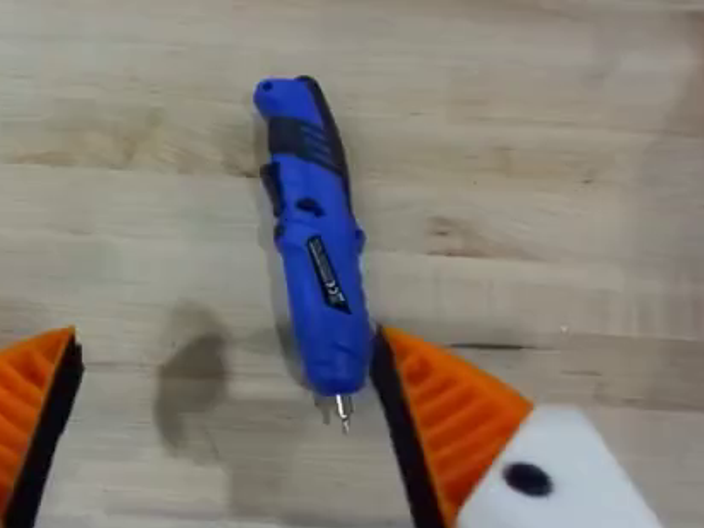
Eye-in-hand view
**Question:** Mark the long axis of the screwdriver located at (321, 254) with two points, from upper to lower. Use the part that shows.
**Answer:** (293, 73) and (348, 431)

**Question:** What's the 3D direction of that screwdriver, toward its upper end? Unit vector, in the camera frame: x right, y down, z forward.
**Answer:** [-0.16, -0.97, 0.18]

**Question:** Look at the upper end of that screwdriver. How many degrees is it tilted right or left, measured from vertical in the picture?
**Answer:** Left by 9 degrees

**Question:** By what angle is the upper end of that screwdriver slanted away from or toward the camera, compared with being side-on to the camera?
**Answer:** Away from the camera by 12 degrees

